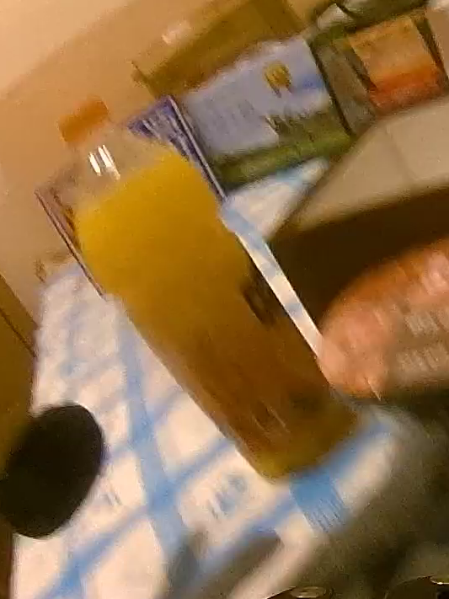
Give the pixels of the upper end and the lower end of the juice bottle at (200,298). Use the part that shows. (99,128) and (317,460)
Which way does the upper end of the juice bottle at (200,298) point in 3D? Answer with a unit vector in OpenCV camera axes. x=-0.56, y=-0.79, z=-0.25
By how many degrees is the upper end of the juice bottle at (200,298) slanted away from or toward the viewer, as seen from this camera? 14 degrees toward
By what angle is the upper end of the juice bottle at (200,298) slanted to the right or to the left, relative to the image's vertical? 33 degrees left
